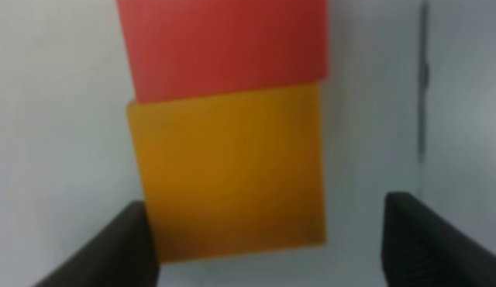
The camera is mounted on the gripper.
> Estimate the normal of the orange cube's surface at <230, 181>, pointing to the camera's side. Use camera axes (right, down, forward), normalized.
(0.00, 0.41, -0.91)
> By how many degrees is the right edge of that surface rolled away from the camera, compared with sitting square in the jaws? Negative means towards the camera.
-2
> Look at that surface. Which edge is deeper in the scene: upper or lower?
lower
